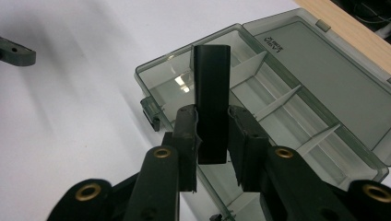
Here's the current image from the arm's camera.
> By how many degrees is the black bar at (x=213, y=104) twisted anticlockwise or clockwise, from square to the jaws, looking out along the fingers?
Anticlockwise by 2°
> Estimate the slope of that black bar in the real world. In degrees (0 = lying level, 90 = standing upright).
40°
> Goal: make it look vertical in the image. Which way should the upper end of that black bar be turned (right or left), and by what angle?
0°
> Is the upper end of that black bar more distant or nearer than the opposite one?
Nearer
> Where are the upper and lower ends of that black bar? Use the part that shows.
(x=212, y=45) and (x=213, y=163)
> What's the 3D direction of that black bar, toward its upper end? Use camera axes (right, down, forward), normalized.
[-0.03, -0.97, -0.24]
